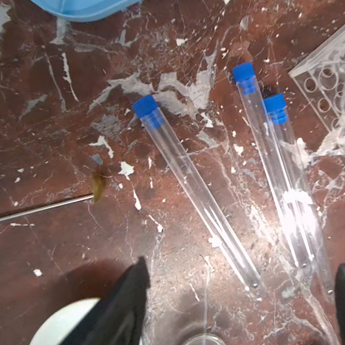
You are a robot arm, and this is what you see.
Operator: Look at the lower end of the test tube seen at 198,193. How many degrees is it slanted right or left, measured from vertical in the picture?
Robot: 32 deg right
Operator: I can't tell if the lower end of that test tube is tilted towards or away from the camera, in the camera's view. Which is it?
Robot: away from the camera
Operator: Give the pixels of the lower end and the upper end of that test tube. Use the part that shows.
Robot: 262,297 and 140,98
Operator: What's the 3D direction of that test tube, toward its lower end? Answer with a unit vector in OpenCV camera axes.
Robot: [0.55, 0.82, 0.13]
